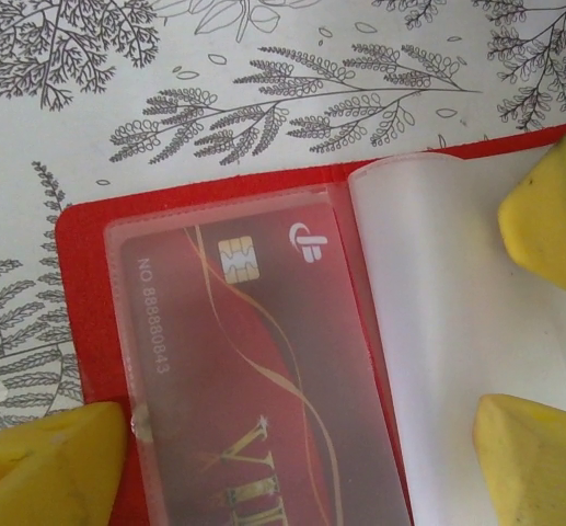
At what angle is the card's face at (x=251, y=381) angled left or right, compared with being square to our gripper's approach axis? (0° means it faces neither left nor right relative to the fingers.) 10 degrees right.
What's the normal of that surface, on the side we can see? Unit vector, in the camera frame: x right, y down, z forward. (0.11, -0.19, -0.98)
